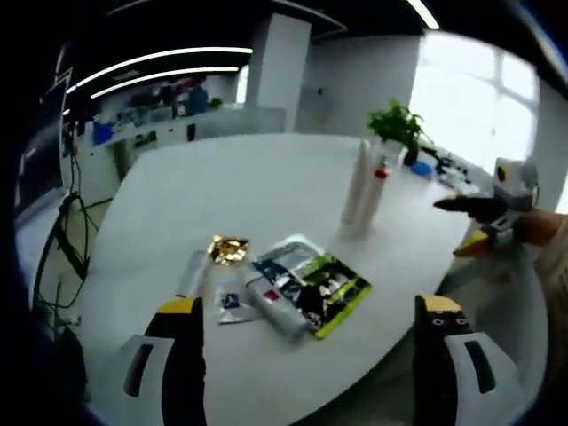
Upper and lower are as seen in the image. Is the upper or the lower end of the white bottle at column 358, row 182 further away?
lower

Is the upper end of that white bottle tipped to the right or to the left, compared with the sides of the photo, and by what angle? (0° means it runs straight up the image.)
13° right

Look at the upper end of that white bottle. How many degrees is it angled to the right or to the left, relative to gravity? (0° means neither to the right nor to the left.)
2° left

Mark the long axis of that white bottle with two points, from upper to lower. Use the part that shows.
column 366, row 140 and column 347, row 224

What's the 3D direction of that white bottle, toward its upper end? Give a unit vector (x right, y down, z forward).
x=0.01, y=-0.82, z=-0.58

